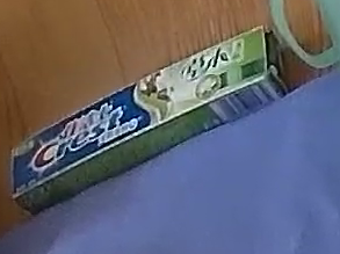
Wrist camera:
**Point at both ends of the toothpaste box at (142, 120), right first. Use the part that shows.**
(278, 55) and (12, 192)

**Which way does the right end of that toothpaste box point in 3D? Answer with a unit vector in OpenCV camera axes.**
[0.86, -0.37, -0.35]

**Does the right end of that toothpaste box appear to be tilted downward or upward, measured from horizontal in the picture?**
Up.

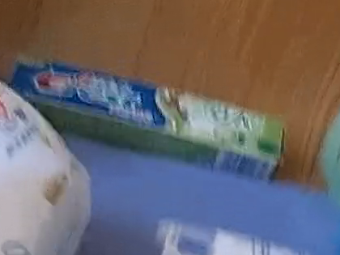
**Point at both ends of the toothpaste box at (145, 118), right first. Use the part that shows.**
(281, 156) and (9, 84)

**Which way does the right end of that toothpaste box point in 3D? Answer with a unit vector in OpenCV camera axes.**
[0.96, 0.27, 0.00]

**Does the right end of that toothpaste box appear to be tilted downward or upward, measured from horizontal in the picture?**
Down.

